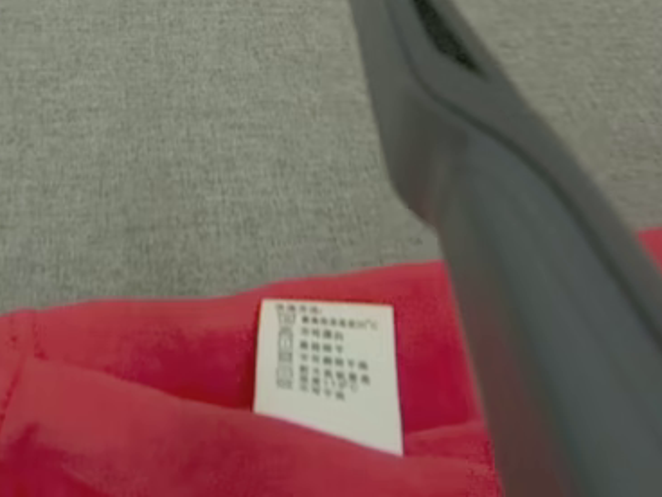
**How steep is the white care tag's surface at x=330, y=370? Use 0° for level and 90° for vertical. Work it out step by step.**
Normal (right, down, forward): [0.10, -0.36, -0.93]
Up: [0.15, -0.56, -0.81]
Result: 14°

